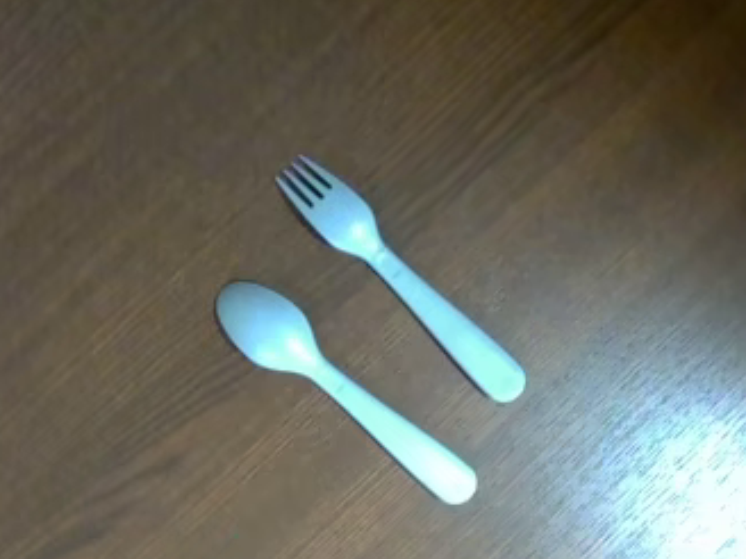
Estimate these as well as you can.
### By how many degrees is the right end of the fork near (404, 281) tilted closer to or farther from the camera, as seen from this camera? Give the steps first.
Ends: right (518, 395); left (287, 166)
Axis, left to right (right, down, forward): [0.71, 0.70, 0.10]
Result: 8° farther from the camera

